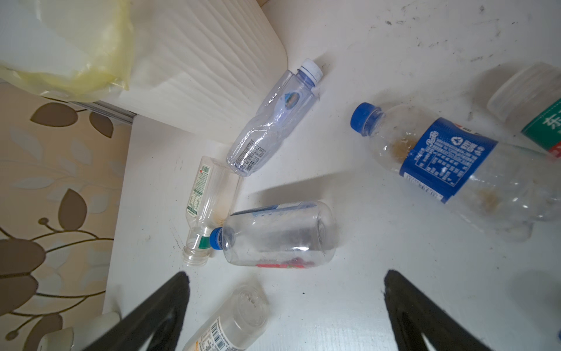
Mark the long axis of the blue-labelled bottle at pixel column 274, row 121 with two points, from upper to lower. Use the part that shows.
column 316, row 64 and column 235, row 172
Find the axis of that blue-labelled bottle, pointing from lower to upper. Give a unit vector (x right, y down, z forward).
x=0.64, y=-0.74, z=-0.20
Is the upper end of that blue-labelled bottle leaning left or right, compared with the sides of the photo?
right
